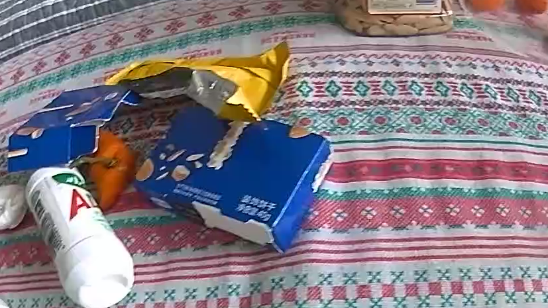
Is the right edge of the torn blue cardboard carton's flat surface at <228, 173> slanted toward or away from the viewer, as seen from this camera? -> Toward.
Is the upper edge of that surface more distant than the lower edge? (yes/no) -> Yes.
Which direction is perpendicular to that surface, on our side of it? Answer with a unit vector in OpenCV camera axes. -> (-0.25, -0.62, -0.75)
